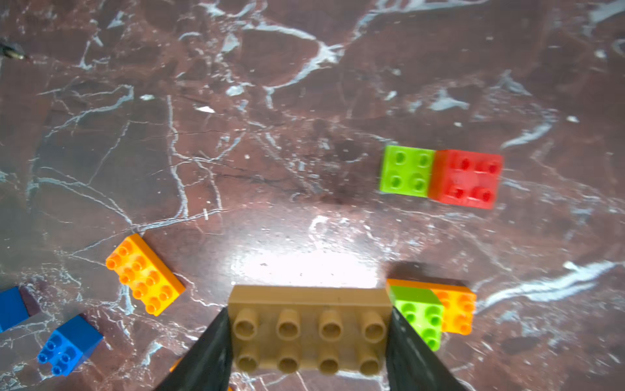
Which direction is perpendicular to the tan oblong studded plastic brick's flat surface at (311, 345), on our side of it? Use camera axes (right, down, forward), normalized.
(0.03, 0.22, -0.98)
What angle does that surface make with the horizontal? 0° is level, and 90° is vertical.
7 degrees
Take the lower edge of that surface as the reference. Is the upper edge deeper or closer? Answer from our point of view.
Closer
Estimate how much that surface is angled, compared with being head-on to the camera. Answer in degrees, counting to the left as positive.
-2
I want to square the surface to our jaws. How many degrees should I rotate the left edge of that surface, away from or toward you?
Turn it away from me by 1 degree
